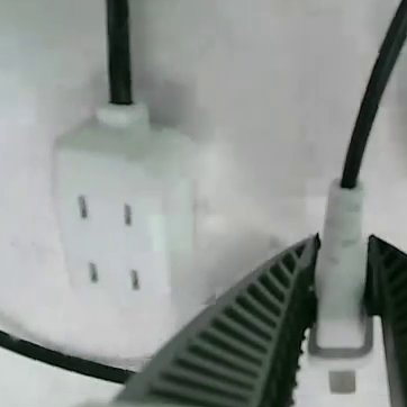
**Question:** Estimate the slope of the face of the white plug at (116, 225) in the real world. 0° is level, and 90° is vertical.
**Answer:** 4°

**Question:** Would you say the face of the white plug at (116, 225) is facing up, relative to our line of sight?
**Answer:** nope

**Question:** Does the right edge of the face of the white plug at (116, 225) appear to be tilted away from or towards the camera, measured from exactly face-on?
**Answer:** towards

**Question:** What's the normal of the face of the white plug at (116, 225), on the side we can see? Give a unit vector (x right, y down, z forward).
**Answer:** x=-0.40, y=0.49, z=-0.78

